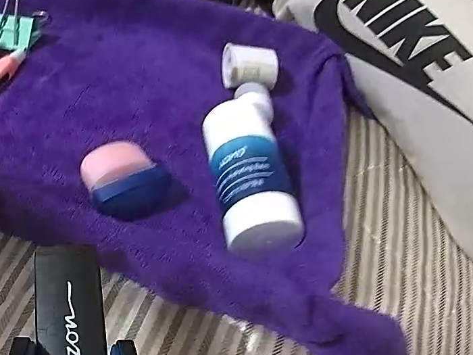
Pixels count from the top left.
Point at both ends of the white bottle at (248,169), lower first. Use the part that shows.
(264,253) and (227,87)
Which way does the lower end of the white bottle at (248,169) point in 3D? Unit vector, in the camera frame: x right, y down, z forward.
(0.15, 0.78, -0.61)
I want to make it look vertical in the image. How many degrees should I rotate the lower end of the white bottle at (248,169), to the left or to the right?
turn it left by 13 degrees
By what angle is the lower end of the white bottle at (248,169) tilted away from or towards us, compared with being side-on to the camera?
towards by 40 degrees
